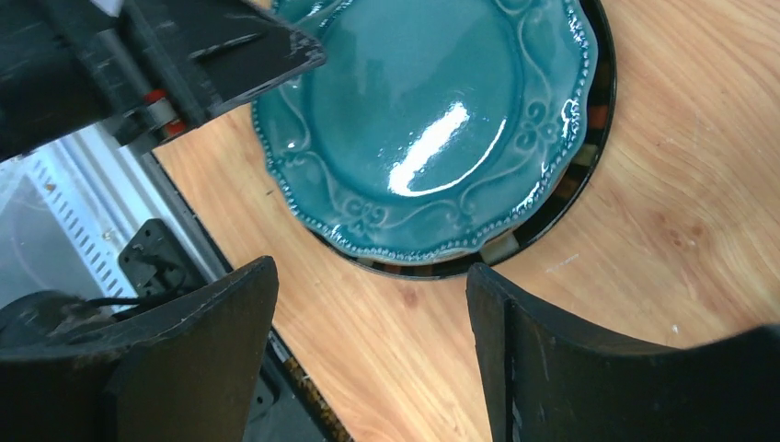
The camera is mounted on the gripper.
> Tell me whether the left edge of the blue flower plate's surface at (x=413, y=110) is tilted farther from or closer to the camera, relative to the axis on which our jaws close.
farther
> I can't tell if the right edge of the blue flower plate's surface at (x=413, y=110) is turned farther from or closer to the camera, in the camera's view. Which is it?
closer
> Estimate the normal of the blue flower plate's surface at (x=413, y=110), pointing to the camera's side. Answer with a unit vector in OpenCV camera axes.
(-0.31, 0.10, -0.95)
